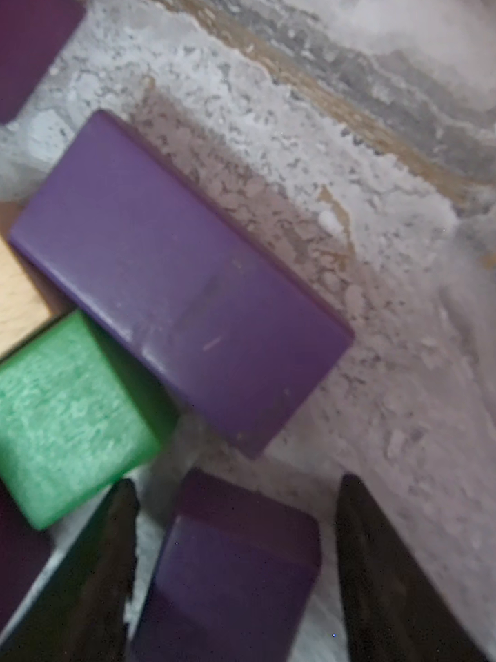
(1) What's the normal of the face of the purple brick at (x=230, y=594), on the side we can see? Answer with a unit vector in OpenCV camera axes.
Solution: x=0.03, y=0.17, z=-0.99
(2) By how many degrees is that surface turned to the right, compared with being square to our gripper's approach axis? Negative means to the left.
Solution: 0
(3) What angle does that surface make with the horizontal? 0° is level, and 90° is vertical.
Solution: 7°
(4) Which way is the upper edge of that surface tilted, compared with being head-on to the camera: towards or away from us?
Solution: Towards us
